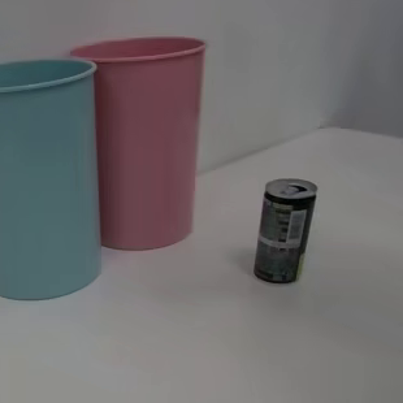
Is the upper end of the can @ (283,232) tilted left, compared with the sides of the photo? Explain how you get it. Ends: upper (292,178); lower (274,282)
Result: No
